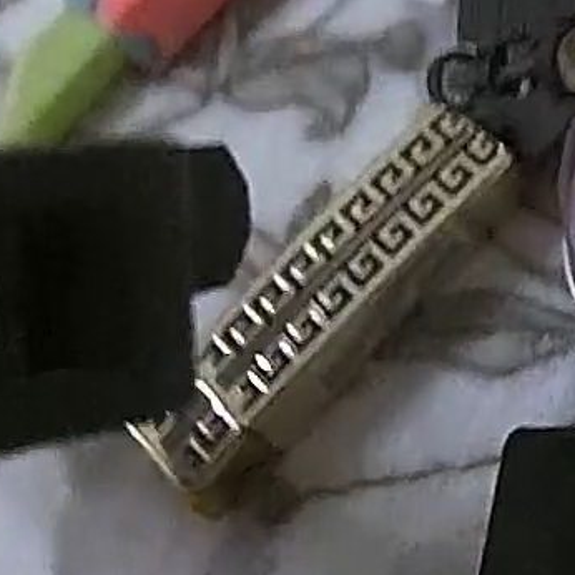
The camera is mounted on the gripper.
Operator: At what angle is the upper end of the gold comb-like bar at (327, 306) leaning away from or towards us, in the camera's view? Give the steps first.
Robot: Ends: upper (482, 125); lower (181, 494)
Axis, lower to upper (right, down, forward): (0.64, -0.76, 0.09)
Result: 6° away from us
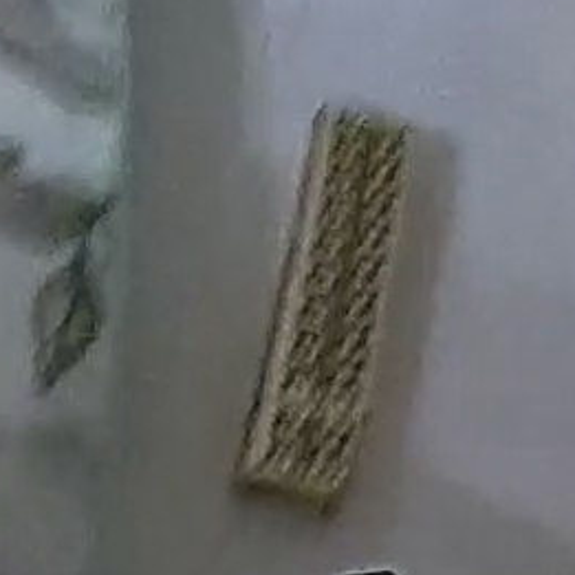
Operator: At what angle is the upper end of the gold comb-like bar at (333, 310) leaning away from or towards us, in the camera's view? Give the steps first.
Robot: Ends: upper (369, 112); lower (288, 506)
Axis, lower to upper (right, down, forward): (0.19, -0.87, 0.44)
Result: 26° away from us
